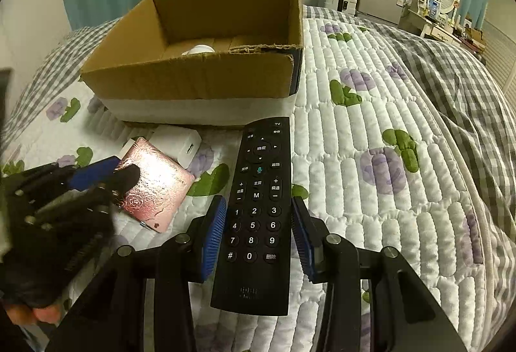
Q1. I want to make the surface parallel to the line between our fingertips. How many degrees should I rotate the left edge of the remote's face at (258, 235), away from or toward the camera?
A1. turn it 13° toward the camera

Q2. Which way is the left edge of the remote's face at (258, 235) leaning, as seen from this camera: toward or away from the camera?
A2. away

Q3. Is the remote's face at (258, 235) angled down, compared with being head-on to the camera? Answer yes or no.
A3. no

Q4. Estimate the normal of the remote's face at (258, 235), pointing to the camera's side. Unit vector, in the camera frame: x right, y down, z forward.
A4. (-0.22, -0.60, -0.77)

